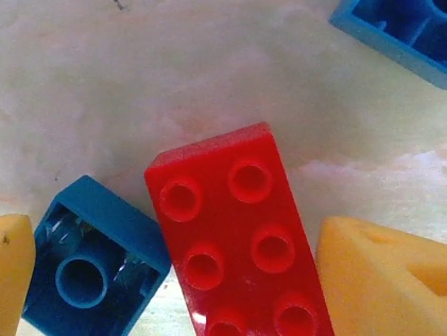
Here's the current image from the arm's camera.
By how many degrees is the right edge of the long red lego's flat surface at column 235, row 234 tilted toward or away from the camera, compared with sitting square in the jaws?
Toward by 7°
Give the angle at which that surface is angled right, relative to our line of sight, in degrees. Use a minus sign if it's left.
0
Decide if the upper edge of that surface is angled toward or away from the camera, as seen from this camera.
Toward
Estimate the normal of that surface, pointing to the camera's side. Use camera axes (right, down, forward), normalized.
(-0.02, 0.25, -0.97)
